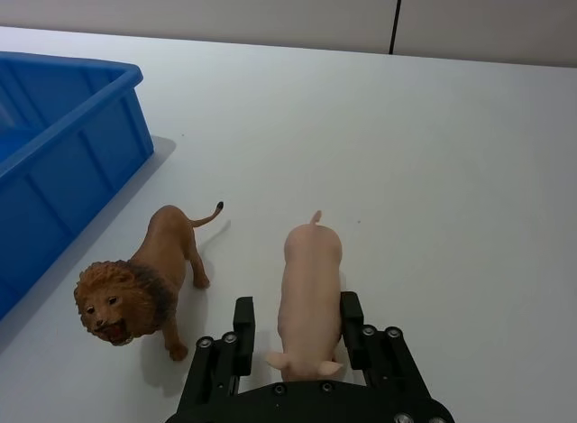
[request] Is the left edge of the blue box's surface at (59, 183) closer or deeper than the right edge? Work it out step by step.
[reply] Normal (right, down, forward): x=0.96, y=0.23, z=-0.16
Result: Closer.
